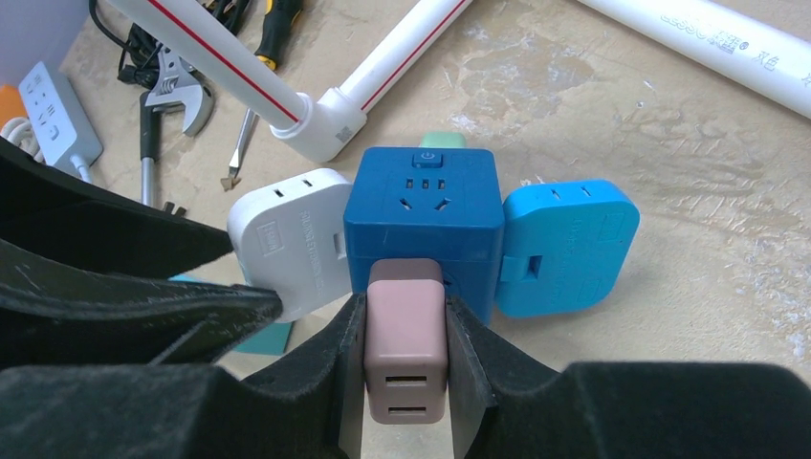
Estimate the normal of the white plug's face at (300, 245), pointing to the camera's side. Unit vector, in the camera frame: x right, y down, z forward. [0.57, 0.45, -0.69]
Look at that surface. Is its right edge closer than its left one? No
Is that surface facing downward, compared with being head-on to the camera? Yes
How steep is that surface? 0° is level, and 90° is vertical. 76 degrees
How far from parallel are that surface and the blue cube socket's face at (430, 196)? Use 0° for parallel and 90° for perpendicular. 85 degrees
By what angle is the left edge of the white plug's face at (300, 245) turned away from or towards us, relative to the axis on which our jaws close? Towards by 35 degrees
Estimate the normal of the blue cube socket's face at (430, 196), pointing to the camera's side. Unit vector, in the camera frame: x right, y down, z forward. [-0.02, -0.77, -0.64]
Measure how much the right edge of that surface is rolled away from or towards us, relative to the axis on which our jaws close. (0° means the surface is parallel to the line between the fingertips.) Towards by 1 degree
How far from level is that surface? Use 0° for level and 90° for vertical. 37 degrees
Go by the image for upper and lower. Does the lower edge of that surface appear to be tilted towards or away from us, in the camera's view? Towards
